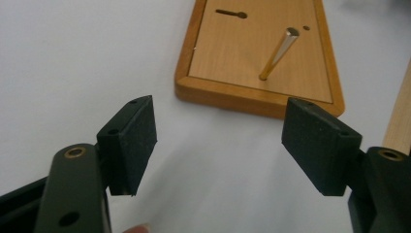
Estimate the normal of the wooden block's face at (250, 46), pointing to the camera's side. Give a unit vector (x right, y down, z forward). [0.10, -0.47, -0.88]
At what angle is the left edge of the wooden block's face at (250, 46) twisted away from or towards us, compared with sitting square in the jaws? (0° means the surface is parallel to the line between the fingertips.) 6° towards us
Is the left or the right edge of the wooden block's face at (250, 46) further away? The right edge
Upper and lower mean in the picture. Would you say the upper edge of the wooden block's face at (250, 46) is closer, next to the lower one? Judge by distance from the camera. No
